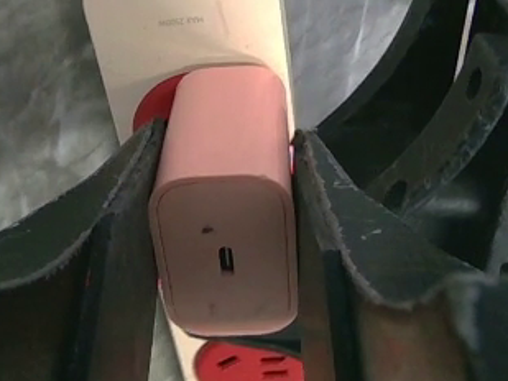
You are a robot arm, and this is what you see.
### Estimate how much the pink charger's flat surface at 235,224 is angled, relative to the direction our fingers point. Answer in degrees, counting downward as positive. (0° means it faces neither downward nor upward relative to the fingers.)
-26

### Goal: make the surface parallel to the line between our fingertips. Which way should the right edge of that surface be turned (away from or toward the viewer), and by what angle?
turn it toward the viewer by 4°

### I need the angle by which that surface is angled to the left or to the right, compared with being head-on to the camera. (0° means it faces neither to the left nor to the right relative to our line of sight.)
to the right by 2°

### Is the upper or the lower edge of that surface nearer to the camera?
the upper edge

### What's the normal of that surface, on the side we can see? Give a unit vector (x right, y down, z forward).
x=0.05, y=0.58, z=-0.81

